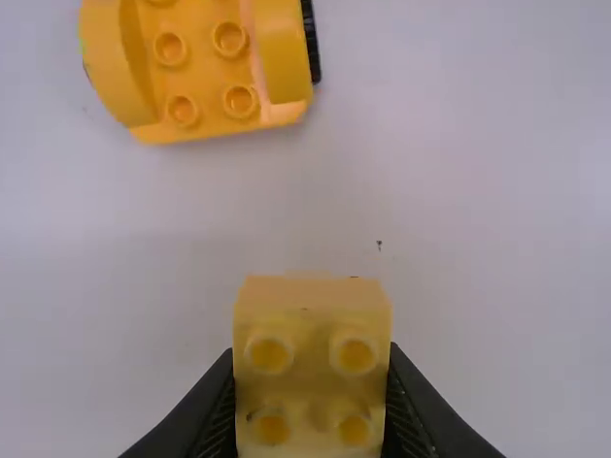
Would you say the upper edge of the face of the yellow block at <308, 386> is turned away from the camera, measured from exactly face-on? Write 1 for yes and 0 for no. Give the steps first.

Normal (right, down, forward): (-0.01, 0.08, -1.00)
Result: 0

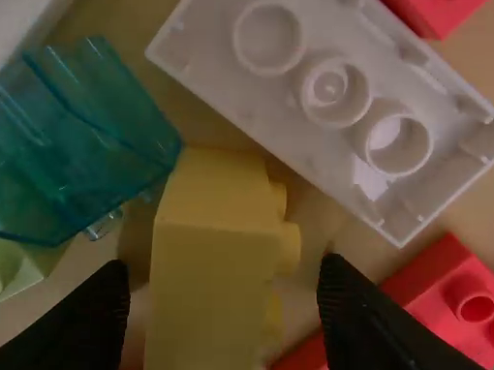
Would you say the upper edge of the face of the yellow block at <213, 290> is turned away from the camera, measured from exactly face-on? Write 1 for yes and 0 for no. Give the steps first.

Normal (right, down, forward): (0.02, 0.44, -0.90)
Result: 0

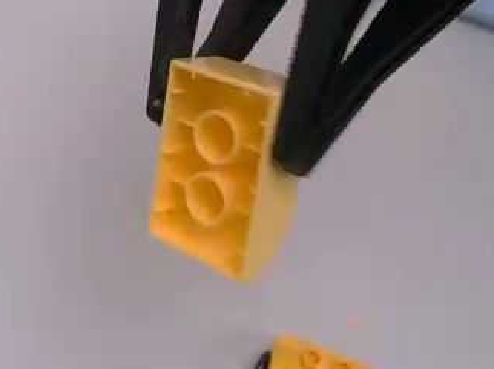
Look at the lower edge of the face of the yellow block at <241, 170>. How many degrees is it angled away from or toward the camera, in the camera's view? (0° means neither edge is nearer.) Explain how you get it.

Normal (right, down, forward): (-0.55, 0.16, -0.82)
Result: 10° away.

